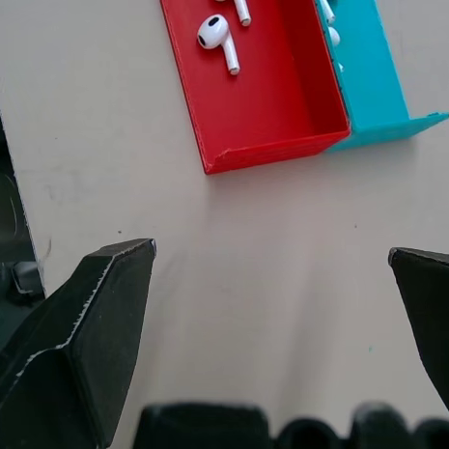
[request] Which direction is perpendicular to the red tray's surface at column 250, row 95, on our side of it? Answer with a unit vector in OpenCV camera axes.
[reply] (0.23, -0.17, -0.96)
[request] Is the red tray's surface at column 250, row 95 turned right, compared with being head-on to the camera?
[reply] Yes.
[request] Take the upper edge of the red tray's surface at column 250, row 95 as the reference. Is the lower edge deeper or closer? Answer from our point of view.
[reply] Closer.
